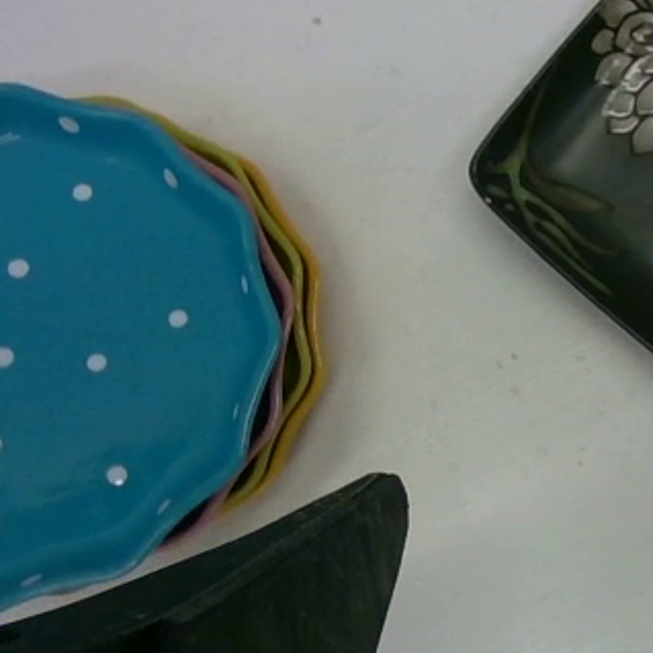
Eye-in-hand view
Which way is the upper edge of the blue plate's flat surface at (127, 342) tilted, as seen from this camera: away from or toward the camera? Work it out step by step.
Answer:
Normal (right, down, forward): x=-0.23, y=-0.24, z=-0.94
Result: Away from the camera
